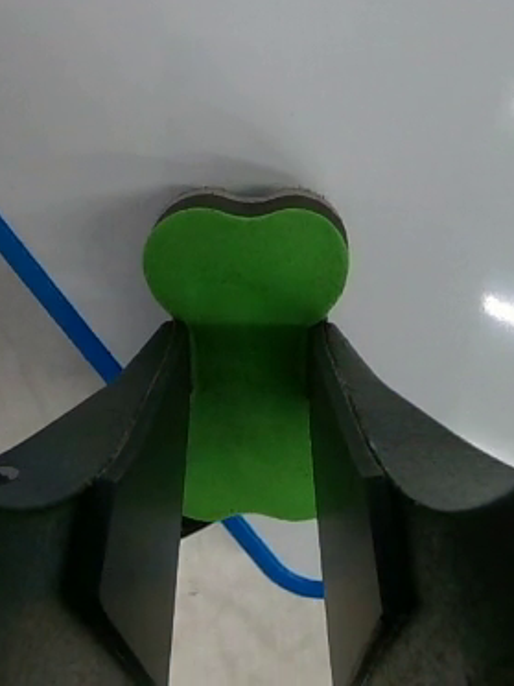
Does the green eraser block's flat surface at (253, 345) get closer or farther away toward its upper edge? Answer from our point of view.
closer
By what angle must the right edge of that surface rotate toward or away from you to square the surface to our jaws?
turn it away from me by 3°
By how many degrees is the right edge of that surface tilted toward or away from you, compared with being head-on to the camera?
toward by 4°
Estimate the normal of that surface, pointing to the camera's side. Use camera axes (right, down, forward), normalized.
(-0.06, 0.45, -0.89)
